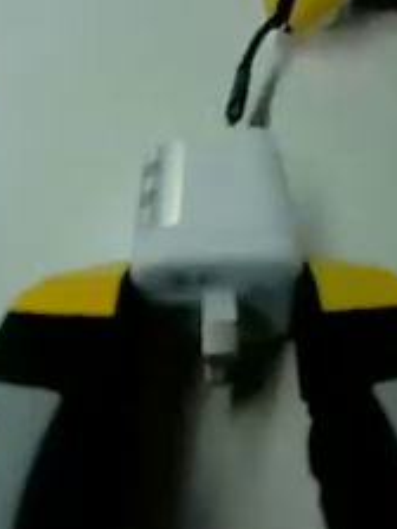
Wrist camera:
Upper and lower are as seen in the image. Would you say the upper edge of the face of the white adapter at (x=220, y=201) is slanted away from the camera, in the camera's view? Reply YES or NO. YES
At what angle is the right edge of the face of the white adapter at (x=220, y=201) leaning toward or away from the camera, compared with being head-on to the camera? 1 degree toward
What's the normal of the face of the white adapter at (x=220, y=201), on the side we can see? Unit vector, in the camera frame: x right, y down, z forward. (-0.03, -0.65, -0.76)
